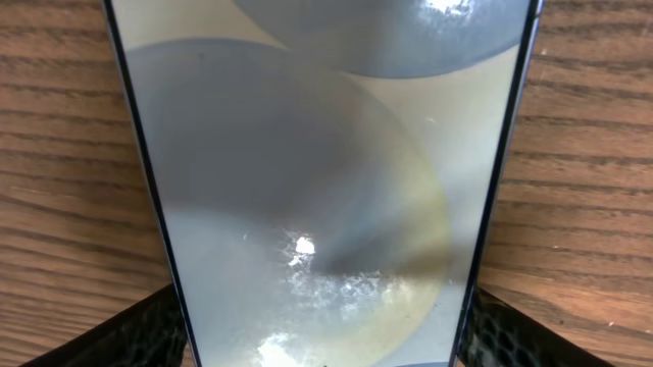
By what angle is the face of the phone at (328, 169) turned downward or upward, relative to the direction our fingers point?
upward by 3°
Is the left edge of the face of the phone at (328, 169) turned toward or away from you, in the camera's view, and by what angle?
away from me by 2°
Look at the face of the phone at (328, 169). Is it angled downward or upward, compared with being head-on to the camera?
downward
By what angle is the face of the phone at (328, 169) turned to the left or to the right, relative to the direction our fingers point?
to the left by 1°
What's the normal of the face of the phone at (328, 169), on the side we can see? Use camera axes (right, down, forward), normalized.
(-0.03, 0.39, -0.92)
